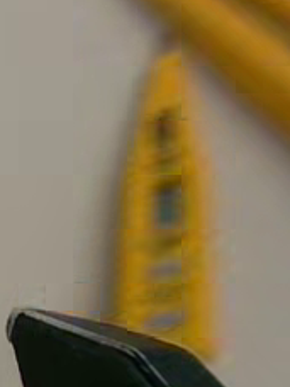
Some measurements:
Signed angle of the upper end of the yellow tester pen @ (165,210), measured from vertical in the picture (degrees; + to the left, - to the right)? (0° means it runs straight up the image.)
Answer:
-1
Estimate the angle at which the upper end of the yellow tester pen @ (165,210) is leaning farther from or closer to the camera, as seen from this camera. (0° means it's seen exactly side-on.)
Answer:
52° farther
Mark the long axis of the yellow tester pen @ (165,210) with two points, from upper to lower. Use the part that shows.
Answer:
(167,51) and (162,357)
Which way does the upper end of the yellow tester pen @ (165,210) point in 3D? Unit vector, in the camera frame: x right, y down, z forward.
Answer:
(-0.01, -0.63, 0.78)
